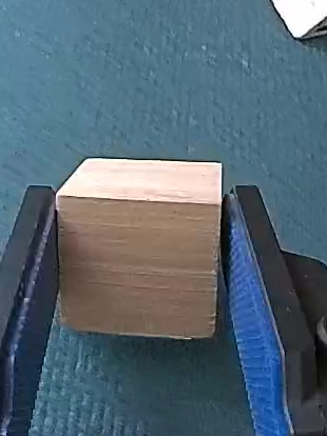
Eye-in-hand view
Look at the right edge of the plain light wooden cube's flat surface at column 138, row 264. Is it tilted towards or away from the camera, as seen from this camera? towards
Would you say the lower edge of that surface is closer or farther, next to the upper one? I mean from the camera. farther
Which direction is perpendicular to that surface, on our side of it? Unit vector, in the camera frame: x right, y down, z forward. x=-0.09, y=0.43, z=-0.90
